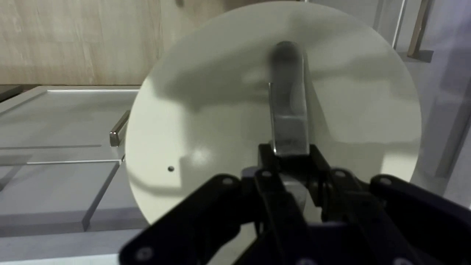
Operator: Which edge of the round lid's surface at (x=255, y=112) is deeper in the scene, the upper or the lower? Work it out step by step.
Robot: Normal (right, down, forward): x=0.07, y=0.29, z=-0.95
Result: lower
